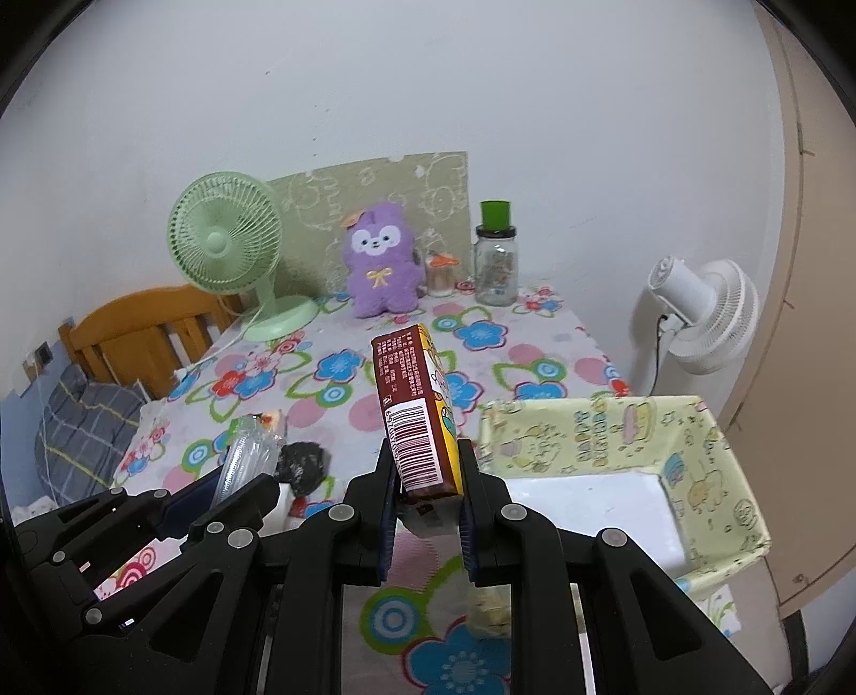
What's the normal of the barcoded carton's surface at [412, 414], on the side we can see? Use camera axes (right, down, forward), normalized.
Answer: [-0.22, -0.68, -0.70]
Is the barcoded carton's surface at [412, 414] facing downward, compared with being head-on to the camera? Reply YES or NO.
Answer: NO
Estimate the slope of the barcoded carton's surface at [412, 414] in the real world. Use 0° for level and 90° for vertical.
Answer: 15°
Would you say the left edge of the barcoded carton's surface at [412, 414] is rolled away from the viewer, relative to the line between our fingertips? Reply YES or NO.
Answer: YES
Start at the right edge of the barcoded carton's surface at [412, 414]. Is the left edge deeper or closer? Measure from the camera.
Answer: deeper
